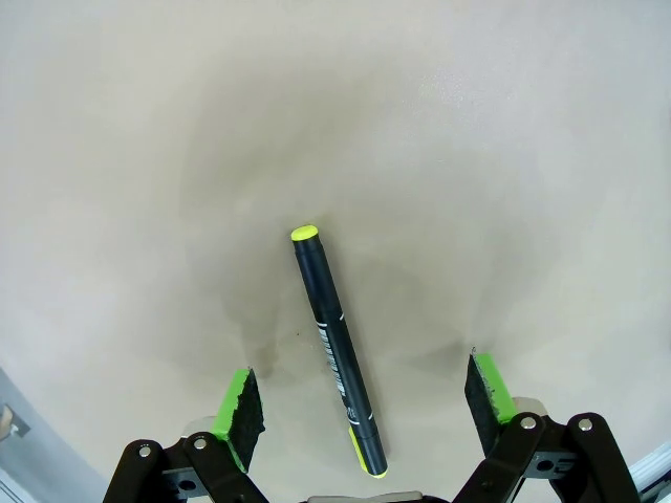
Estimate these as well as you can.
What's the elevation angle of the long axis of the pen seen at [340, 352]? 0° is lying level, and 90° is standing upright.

0 degrees.

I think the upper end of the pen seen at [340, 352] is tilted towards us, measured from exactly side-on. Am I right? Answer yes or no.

Yes.

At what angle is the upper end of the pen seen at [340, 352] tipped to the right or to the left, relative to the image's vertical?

Left by 16 degrees.

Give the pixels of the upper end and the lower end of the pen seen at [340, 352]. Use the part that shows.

[304, 225] and [378, 478]

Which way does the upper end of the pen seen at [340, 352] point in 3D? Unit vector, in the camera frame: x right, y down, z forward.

(-0.24, -0.91, -0.34)

